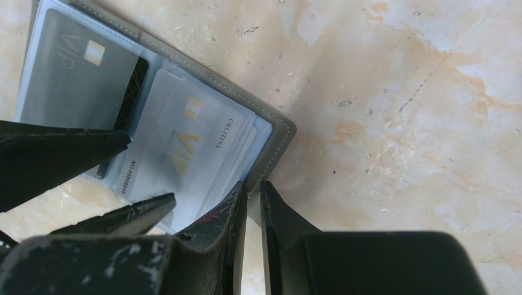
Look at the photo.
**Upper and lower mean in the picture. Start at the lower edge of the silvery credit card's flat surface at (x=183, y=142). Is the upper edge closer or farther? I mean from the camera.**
Closer.

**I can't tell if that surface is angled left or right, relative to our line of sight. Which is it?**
Left.

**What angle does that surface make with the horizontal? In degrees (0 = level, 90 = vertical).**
1°.

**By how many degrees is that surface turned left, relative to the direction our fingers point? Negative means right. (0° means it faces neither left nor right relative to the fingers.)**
17

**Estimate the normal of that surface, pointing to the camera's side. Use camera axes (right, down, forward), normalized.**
x=-0.23, y=0.20, z=-0.95

